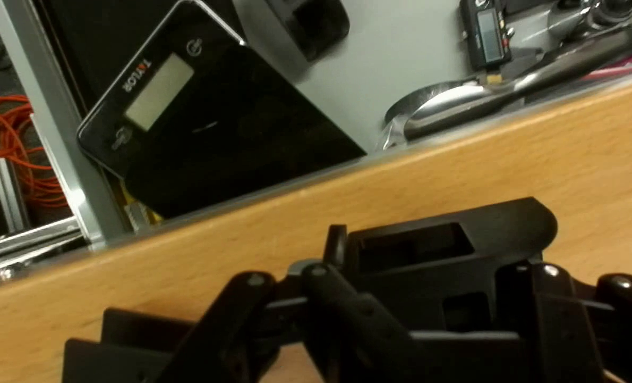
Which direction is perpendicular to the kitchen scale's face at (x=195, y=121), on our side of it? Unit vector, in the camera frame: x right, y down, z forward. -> [0.03, 0.16, -0.99]
